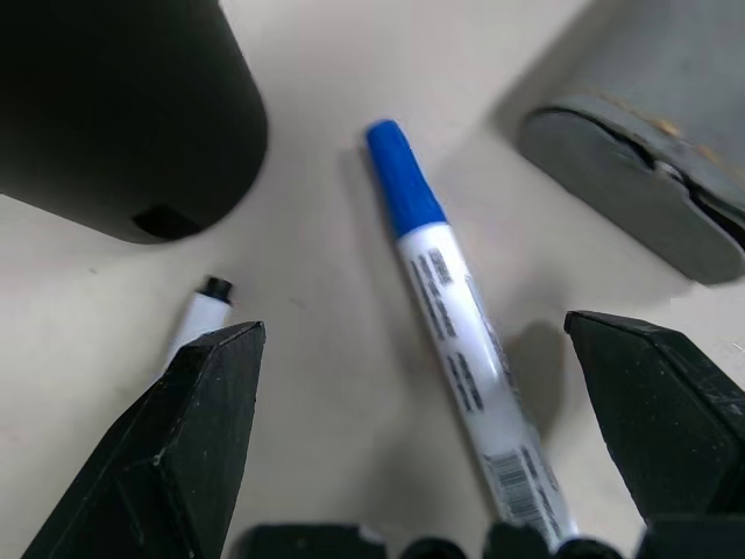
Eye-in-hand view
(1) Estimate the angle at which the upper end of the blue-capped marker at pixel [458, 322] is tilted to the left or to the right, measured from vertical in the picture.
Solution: 22° to the left
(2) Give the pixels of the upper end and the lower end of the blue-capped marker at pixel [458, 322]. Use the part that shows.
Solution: [378, 122] and [548, 551]
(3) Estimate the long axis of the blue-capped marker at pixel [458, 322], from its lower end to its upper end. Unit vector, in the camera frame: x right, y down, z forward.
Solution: (-0.33, -0.91, 0.25)
